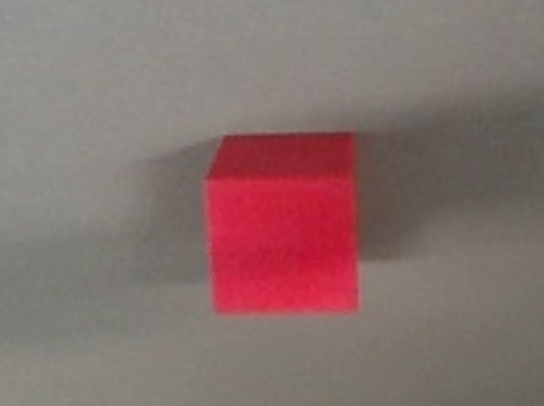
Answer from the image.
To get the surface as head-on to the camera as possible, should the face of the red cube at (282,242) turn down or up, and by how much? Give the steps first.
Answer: Normal (right, down, forward): (-0.11, 0.37, -0.92)
Result: Turn it 24 deg up.
